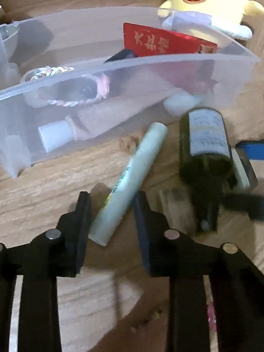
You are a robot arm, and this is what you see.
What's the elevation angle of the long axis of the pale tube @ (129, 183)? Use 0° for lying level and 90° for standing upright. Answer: 0°.
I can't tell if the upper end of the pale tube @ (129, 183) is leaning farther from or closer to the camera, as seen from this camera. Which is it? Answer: Farther.
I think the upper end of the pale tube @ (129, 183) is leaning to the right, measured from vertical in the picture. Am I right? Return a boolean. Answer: True
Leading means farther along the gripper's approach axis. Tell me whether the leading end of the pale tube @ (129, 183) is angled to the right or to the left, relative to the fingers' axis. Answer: Right.
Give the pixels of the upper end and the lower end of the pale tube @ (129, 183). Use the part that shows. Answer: (161, 123) and (94, 242)
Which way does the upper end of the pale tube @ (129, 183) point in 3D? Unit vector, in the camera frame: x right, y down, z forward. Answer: [0.43, -0.76, 0.49]
